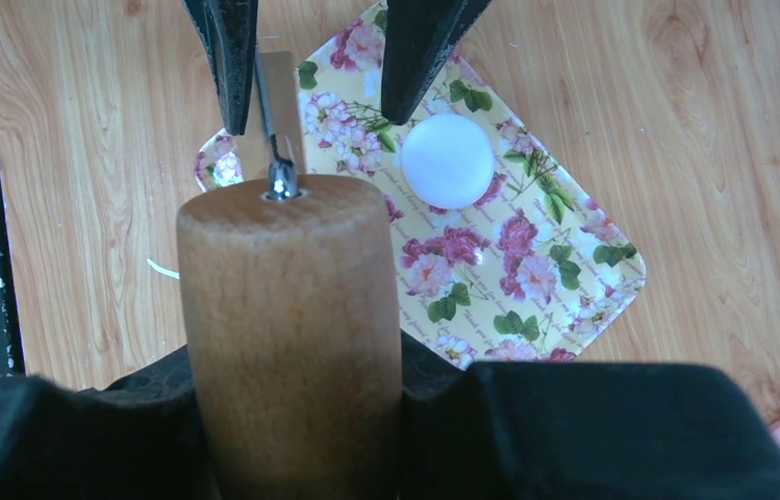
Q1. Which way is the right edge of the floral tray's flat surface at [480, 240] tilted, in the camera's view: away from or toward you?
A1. away

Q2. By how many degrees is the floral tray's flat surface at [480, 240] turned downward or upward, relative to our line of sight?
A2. up by 6 degrees

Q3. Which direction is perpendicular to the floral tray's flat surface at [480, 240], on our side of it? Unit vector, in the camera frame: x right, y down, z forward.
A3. [0.18, -0.08, -0.98]

